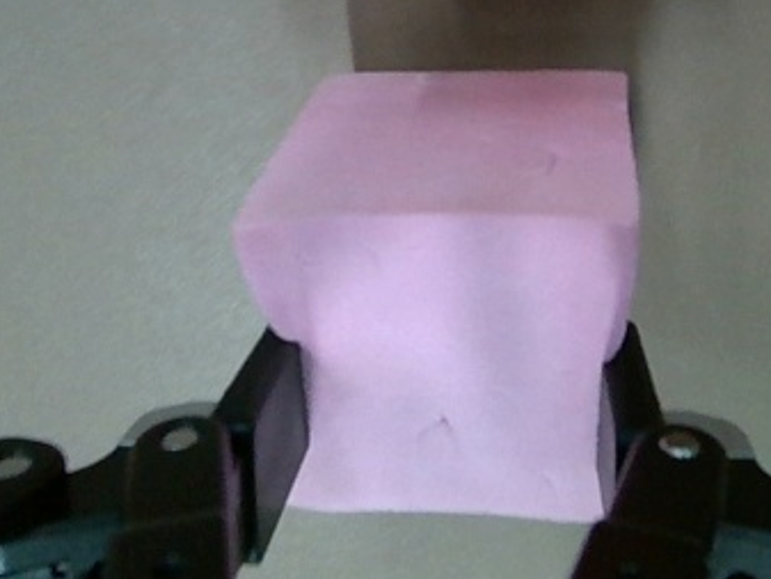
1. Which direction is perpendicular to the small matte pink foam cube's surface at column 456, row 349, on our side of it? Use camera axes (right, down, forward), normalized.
x=-0.20, y=0.60, z=-0.77
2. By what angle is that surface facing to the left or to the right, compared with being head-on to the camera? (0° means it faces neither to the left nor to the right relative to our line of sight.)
To the left by 10 deg
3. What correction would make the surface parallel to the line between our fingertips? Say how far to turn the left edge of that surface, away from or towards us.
Turn it towards us by 5 deg
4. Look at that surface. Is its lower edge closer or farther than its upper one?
Farther
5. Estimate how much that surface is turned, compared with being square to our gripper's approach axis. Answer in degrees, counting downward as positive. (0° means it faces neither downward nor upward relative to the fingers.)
18
